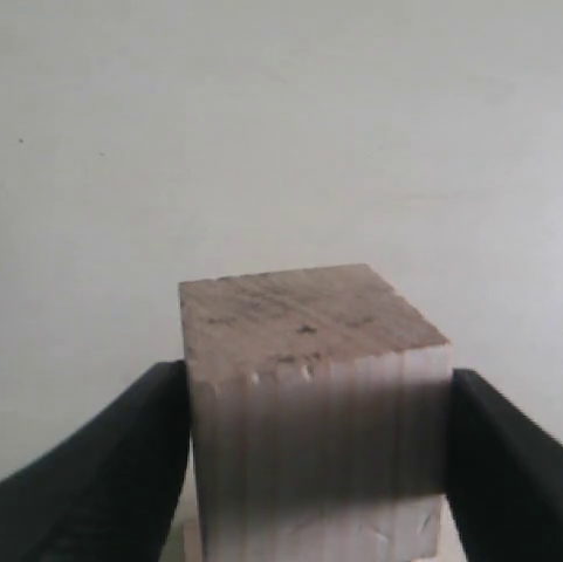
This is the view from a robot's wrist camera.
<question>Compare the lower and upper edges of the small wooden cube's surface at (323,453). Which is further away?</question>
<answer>Lower.</answer>
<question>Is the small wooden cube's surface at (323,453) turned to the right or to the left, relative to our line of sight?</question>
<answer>Right.</answer>
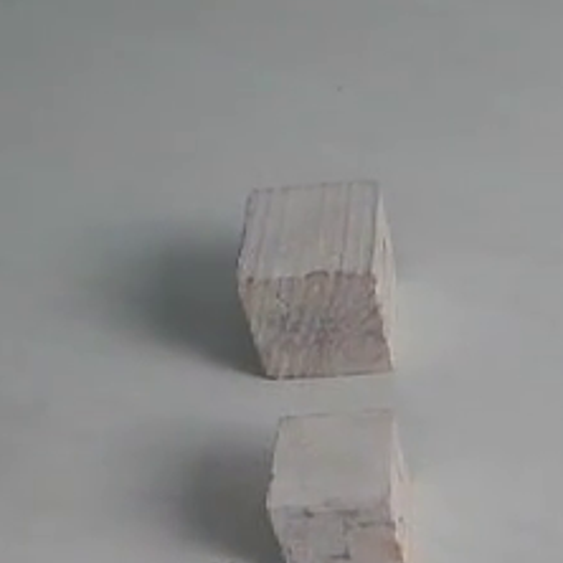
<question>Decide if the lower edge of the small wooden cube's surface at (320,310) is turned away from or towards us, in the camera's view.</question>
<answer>Away.</answer>
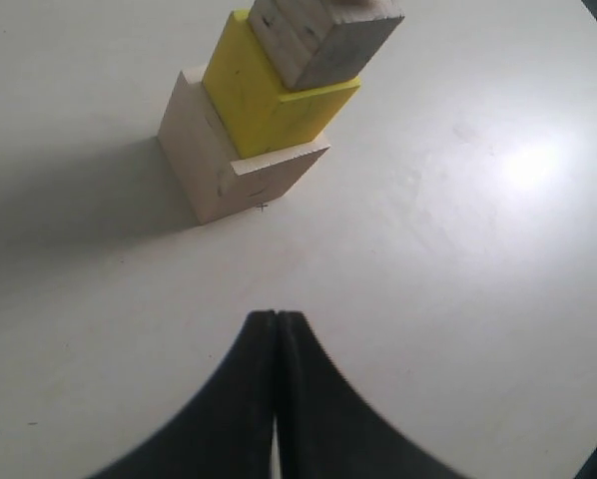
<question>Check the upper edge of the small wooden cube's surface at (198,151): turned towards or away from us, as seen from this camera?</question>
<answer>Towards.</answer>
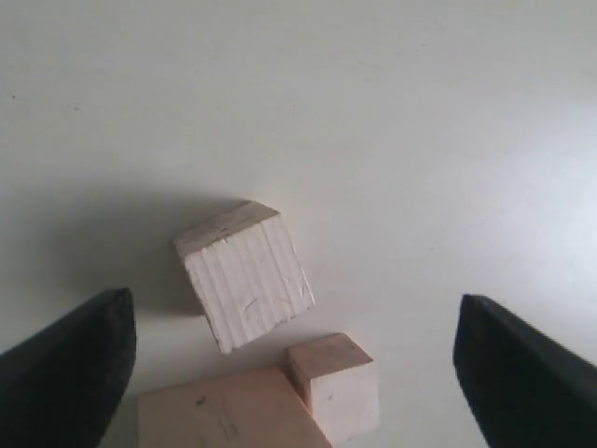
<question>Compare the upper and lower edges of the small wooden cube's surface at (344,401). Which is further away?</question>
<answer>Lower.</answer>
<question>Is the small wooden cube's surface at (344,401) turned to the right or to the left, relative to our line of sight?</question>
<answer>Right.</answer>
